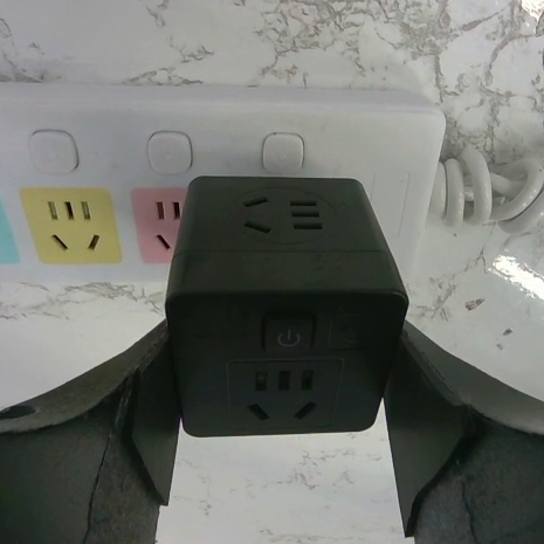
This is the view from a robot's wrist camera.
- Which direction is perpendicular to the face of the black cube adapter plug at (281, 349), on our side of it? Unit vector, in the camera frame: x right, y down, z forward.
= x=0.03, y=0.58, z=-0.81
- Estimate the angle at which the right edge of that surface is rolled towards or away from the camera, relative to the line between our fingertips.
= 4° away from the camera.
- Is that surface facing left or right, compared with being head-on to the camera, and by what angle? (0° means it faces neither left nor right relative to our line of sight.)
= 4° right.
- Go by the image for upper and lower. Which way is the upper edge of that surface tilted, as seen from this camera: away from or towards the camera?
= Towards the camera.
